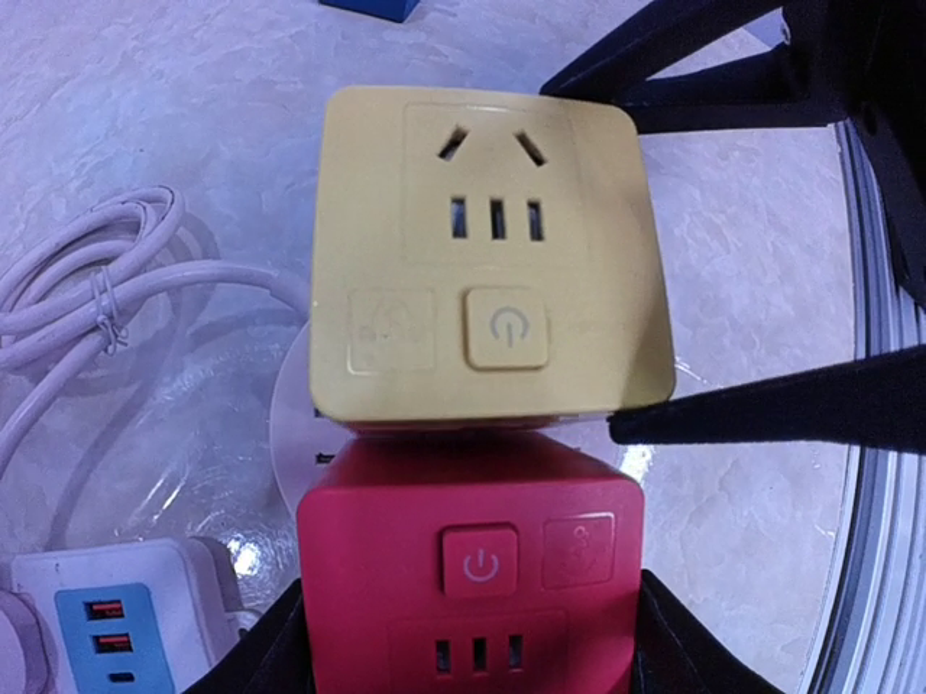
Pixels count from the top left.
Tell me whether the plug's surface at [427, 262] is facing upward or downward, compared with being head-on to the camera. up
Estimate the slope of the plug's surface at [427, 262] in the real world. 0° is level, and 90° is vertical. 12 degrees
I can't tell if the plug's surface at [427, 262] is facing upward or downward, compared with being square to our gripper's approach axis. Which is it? up
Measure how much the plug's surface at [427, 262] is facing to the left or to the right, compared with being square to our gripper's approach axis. right by 11 degrees
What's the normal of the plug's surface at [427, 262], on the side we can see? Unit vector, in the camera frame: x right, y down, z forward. (0.14, -0.19, -0.97)
